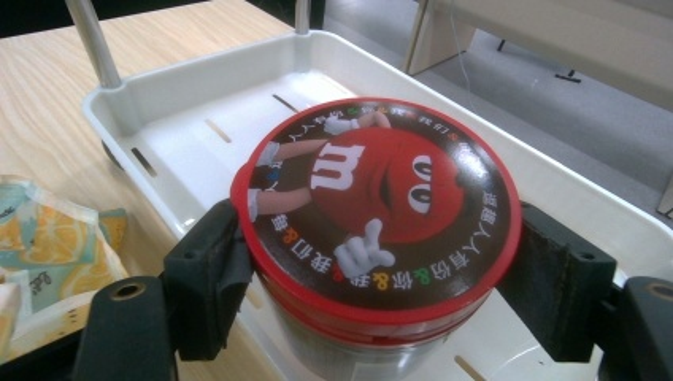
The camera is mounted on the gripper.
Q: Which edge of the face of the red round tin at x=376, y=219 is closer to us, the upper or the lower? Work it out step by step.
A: Normal (right, down, forward): x=0.00, y=-0.59, z=-0.80
Result: Lower.
